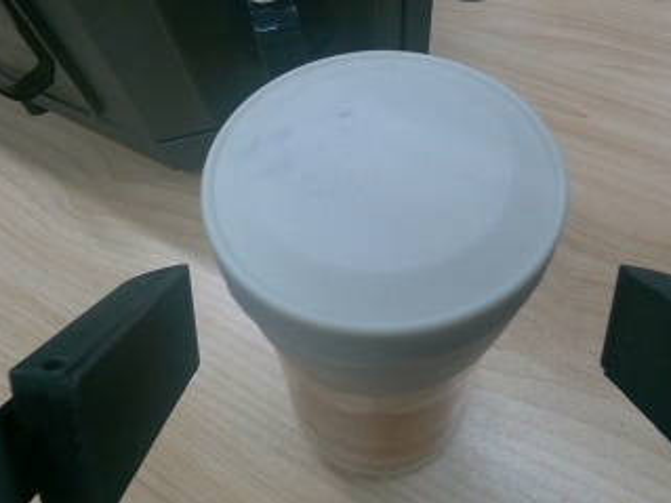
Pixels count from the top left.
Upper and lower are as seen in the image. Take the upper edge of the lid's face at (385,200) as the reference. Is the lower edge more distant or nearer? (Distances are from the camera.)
nearer
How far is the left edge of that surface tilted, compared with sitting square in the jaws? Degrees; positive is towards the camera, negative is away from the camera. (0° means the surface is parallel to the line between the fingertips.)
-3
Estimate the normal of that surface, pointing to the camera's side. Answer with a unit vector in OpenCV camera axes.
[-0.09, -0.51, -0.86]
